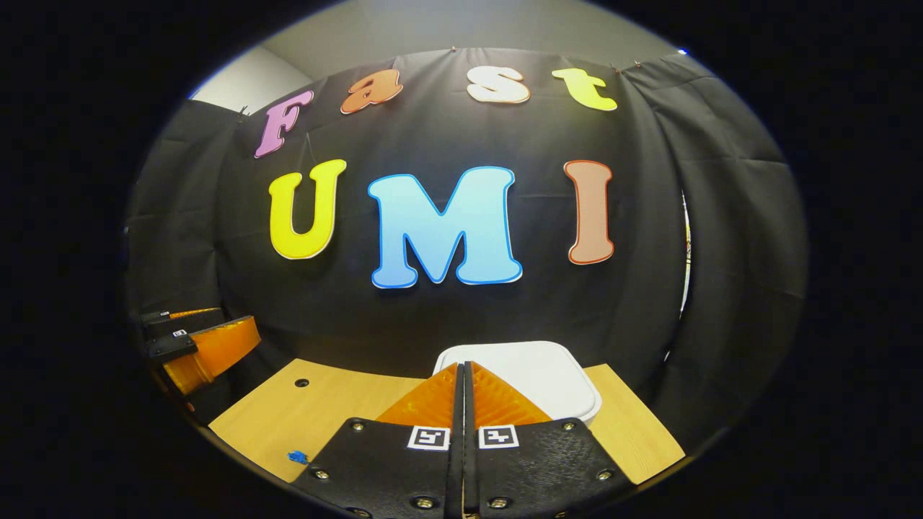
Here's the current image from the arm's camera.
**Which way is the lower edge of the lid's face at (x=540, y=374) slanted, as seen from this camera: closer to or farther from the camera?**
closer

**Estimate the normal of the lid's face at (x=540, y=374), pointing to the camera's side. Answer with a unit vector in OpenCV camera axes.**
x=-0.06, y=-0.98, z=-0.17

